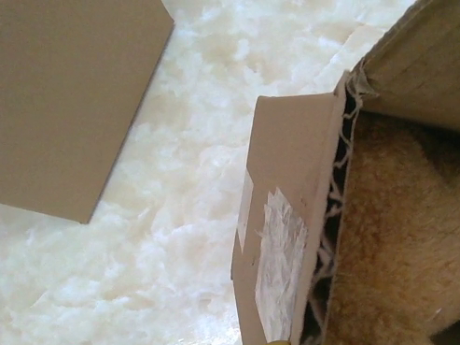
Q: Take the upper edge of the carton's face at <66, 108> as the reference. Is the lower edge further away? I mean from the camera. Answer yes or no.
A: yes
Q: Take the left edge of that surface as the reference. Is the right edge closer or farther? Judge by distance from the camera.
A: farther
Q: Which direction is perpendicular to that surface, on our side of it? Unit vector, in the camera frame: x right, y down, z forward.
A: (0.90, 0.31, -0.30)
